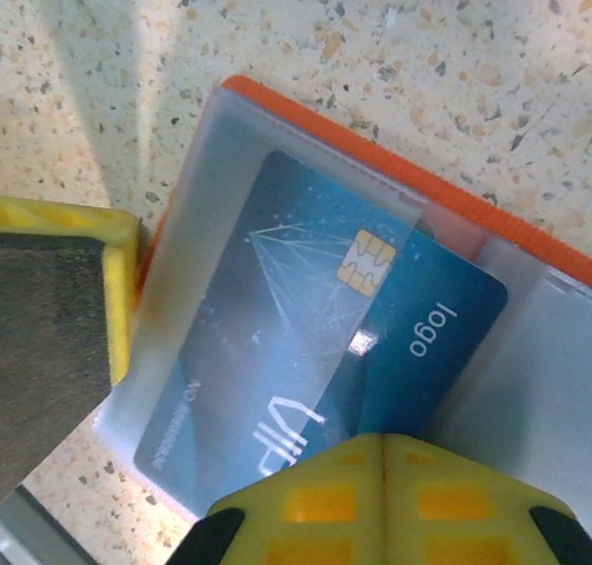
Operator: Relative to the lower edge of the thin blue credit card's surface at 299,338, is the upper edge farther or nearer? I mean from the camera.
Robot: Nearer
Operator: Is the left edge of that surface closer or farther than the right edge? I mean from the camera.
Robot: Farther
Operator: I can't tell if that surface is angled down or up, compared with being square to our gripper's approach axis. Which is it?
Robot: Up
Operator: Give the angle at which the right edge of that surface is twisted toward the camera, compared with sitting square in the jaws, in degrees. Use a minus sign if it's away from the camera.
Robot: 18
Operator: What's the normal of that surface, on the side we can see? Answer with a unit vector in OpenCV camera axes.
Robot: [-0.48, 0.08, -0.88]
